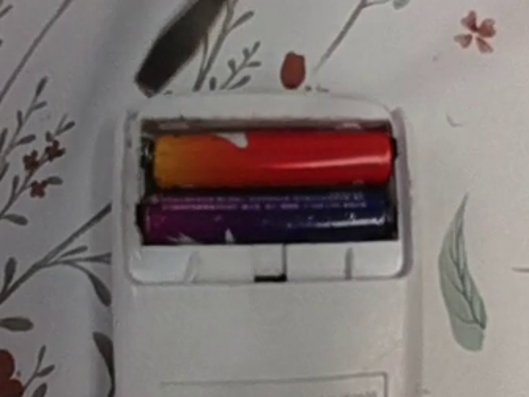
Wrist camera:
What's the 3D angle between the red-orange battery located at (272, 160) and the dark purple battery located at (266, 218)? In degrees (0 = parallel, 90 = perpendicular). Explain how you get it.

Ends: right (392, 159); left (152, 161)
Axis, left to right (right, down, forward): [1.00, -0.01, 0.04]
Other ends: right (392, 216); left (139, 219)
Other axis, left to right: [1.00, -0.01, 0.06]
Result: 1 deg

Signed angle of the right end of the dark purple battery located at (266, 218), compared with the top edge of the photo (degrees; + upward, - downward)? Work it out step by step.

Ends: right (392, 216); left (139, 219)
Result: 1

